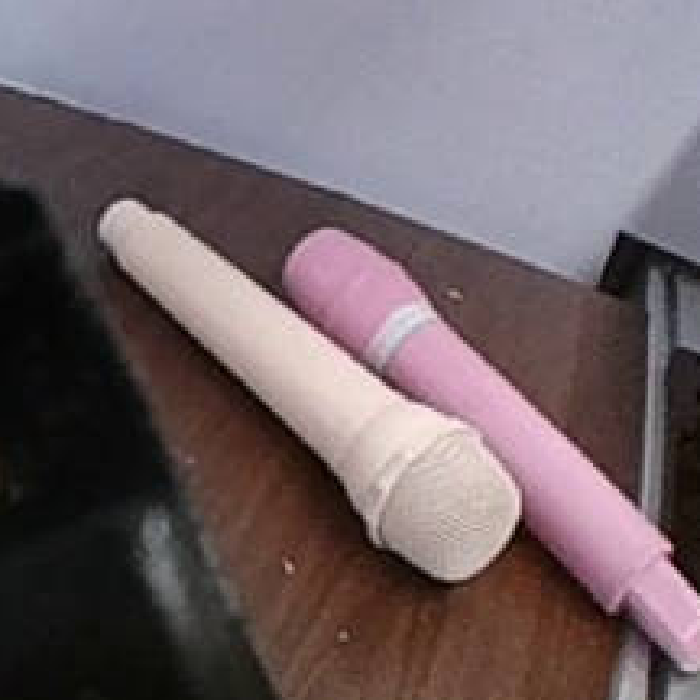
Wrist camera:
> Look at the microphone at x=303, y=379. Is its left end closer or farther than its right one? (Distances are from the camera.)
farther
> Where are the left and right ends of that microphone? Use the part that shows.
x=105, y=213 and x=496, y=555
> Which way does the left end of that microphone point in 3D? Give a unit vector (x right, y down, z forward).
(-0.63, -0.49, 0.61)
